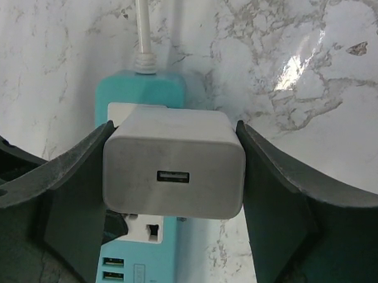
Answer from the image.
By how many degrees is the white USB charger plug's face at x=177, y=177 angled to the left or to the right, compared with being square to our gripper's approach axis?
5 deg left
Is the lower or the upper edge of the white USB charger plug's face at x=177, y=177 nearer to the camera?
Upper
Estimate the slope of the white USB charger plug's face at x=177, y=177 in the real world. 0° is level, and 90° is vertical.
32 deg
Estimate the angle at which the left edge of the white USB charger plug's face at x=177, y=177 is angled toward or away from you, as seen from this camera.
4 deg away
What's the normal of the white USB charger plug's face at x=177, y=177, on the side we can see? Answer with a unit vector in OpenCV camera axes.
(-0.03, 0.24, -0.97)
